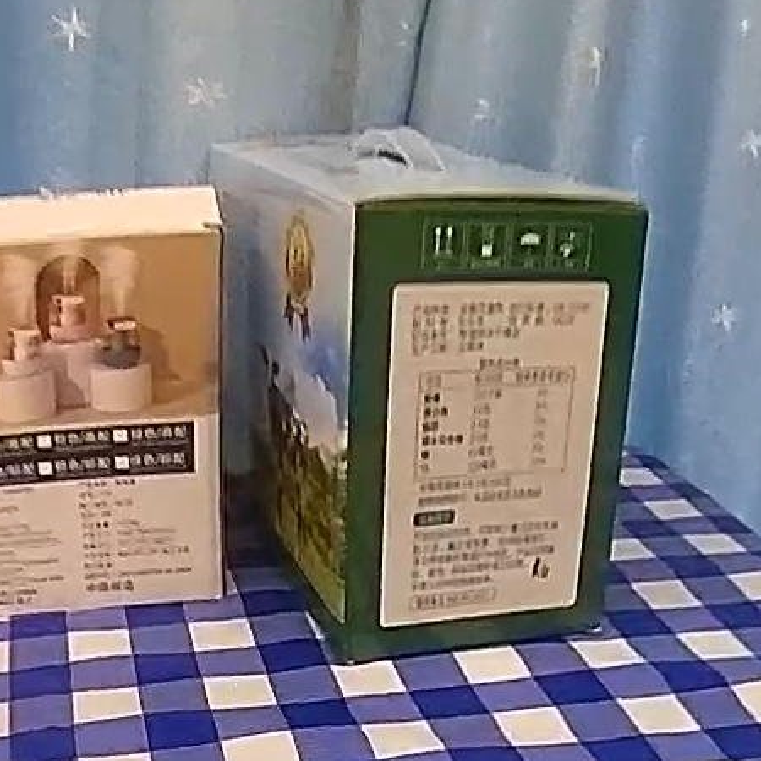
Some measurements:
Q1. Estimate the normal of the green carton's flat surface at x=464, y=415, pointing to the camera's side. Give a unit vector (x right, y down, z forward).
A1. x=0.30, y=0.27, z=-0.92

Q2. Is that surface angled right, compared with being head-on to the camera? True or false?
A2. true

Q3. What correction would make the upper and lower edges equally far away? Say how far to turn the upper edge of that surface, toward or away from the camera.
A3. turn it away from the camera by 19°

